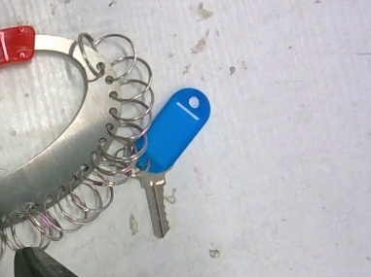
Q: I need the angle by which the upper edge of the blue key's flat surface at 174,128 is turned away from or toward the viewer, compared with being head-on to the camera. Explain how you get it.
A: Normal (right, down, forward): (0.44, -0.13, -0.89)
Result: Away by 10°.
